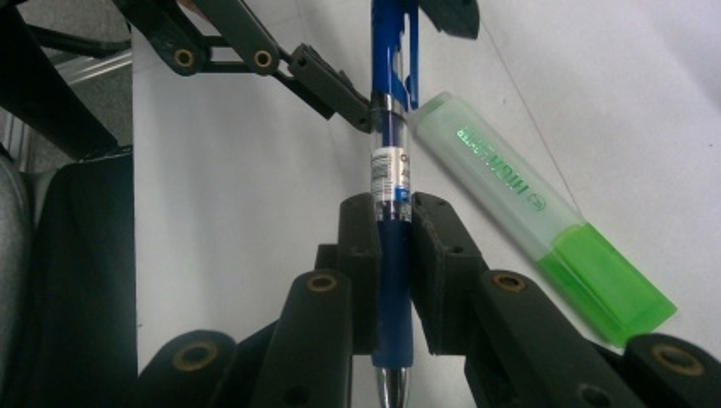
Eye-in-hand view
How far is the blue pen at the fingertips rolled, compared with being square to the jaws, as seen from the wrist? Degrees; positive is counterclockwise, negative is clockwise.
1

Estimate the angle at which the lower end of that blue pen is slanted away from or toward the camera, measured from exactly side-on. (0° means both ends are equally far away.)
6° toward

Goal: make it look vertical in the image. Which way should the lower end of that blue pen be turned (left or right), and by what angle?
turn it 1° left

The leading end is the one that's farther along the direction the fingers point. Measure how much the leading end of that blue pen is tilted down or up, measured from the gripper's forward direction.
68° up

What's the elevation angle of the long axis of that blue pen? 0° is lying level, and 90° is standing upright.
15°

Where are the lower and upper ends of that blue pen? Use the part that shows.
x=395, y=407 and x=389, y=0

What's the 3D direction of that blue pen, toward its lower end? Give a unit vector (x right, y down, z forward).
[0.01, 1.00, -0.08]

